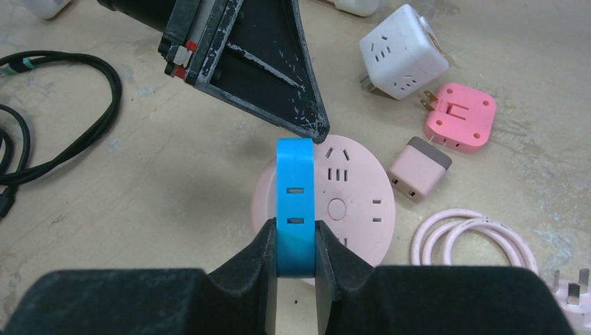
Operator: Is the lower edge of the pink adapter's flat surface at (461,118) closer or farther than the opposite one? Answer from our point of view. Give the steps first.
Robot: Normal (right, down, forward): [-0.07, -0.39, -0.92]
Result: closer
